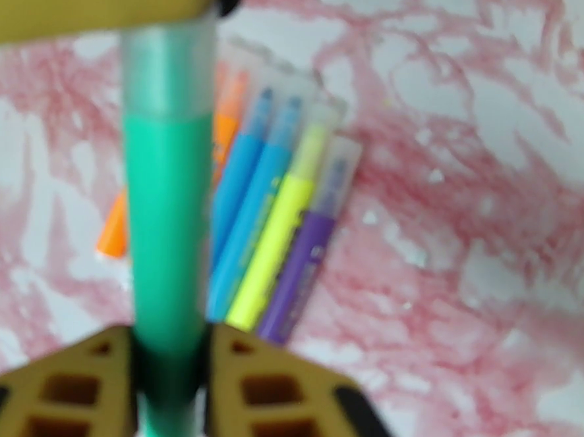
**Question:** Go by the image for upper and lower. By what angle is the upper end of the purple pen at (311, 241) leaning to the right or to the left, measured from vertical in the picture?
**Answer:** 21 degrees right

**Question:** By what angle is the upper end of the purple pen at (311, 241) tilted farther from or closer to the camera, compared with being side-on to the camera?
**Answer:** 3 degrees closer

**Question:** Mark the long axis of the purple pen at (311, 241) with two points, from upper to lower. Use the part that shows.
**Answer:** (347, 138) and (269, 341)

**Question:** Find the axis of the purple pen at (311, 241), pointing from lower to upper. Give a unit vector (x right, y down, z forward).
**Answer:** (0.34, -0.94, -0.02)

